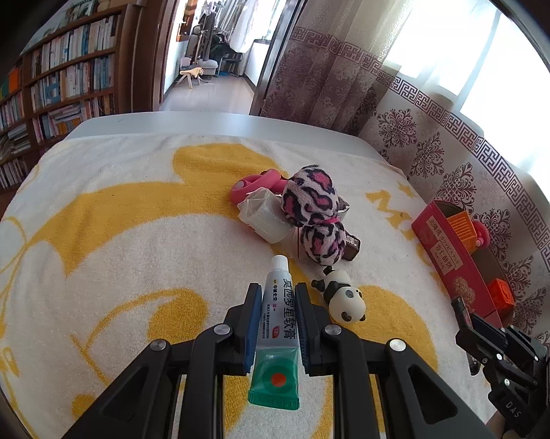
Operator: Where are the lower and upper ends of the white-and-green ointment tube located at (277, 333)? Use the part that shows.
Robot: (274, 409) and (280, 255)
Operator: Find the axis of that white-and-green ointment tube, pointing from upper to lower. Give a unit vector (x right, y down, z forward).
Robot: [-0.05, 0.55, -0.84]
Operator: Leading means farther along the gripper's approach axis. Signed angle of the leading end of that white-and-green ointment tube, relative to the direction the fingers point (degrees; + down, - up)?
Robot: -22
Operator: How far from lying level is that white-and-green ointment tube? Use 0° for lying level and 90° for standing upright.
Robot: 11°.
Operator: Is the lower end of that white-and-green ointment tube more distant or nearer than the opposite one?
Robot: Nearer.
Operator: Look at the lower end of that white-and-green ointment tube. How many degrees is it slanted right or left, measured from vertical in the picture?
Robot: 2° left.
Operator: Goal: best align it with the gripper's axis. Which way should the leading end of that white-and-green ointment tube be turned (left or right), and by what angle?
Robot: Turn it 2° left.
